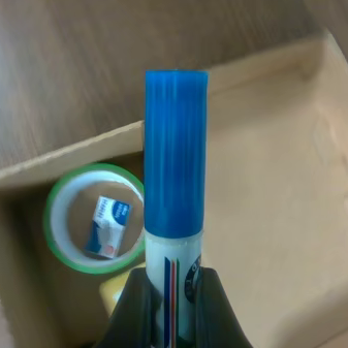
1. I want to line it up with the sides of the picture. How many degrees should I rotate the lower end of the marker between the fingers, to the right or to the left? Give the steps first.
Ends: lower (172, 347); upper (172, 70)
Result: 0°.
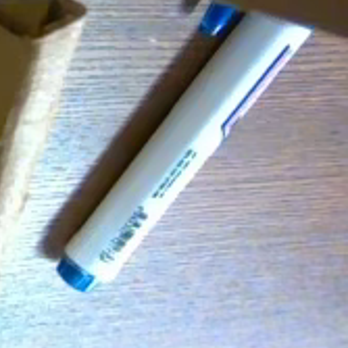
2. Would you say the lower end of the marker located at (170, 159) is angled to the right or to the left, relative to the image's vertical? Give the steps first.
Ends: lower (73, 287); upper (278, 17)
Result: To the left.
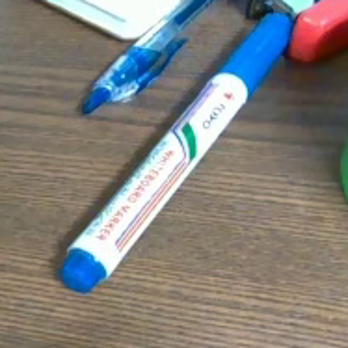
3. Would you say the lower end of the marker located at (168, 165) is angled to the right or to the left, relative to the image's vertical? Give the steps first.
Ends: lower (68, 287); upper (289, 16)
Result: To the left.
